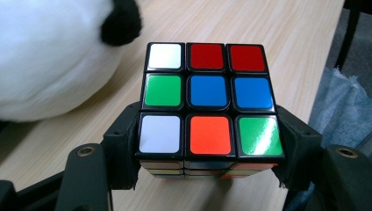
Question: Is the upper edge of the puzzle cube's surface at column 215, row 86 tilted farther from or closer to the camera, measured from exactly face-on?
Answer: farther

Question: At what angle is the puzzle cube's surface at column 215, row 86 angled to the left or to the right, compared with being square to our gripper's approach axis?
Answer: 0°

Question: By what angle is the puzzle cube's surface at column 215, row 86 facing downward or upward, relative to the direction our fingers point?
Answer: 42° up

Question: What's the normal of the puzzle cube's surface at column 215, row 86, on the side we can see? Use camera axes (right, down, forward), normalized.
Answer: [0.00, -0.42, -0.91]

